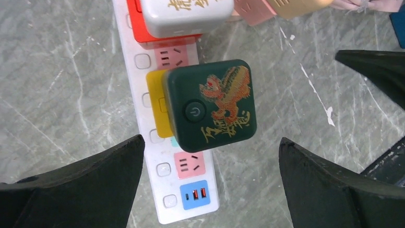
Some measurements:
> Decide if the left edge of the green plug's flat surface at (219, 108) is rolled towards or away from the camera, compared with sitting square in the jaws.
towards the camera
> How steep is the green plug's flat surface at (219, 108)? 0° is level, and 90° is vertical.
4°
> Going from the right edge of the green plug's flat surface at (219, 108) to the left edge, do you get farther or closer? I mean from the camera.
closer
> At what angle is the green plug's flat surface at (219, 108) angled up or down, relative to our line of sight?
down by 8°
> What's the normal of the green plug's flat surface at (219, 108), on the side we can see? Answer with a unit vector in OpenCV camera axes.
(0.21, 0.15, -0.96)
